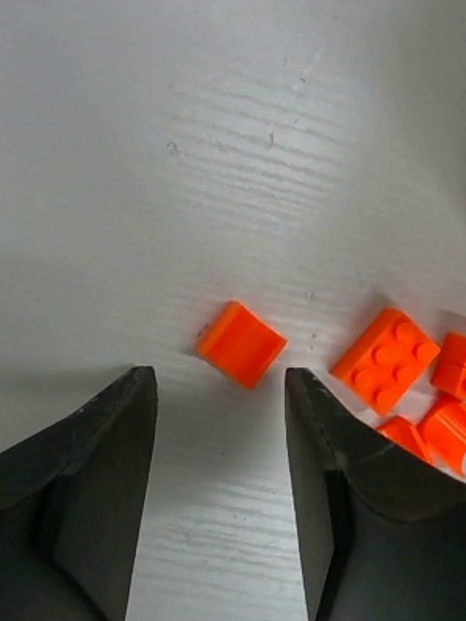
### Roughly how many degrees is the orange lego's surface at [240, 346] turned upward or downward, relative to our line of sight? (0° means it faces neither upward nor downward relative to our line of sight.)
Downward by 10 degrees.

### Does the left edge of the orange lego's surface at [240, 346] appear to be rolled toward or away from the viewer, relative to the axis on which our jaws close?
Toward the viewer.

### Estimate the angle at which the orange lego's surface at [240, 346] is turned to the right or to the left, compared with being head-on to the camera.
To the right by 8 degrees.

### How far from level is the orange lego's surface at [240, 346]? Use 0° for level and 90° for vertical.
3 degrees.

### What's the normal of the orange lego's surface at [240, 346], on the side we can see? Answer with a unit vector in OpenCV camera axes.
[0.12, 0.12, -0.99]

